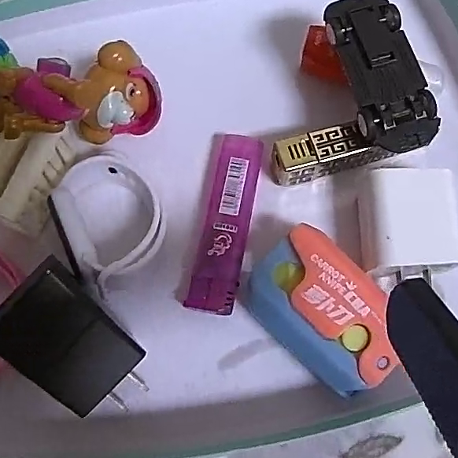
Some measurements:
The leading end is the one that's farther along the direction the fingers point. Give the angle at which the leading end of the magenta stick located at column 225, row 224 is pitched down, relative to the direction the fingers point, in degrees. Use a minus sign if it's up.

-49

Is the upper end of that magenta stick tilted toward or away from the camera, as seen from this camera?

Away.

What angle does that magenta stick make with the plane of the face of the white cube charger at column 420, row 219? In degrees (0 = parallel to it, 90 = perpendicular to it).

1°.

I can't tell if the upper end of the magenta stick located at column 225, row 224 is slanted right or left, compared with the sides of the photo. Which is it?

Right.

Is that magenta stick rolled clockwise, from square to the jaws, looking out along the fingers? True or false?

True.

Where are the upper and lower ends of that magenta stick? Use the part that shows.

column 239, row 135 and column 211, row 313

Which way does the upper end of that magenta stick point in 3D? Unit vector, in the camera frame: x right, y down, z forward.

x=0.14, y=-0.95, z=0.27

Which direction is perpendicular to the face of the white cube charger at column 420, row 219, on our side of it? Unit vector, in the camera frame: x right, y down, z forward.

x=0.00, y=-0.26, z=-0.96

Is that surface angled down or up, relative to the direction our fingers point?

Up.

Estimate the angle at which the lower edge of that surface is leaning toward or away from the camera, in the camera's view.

18° toward.

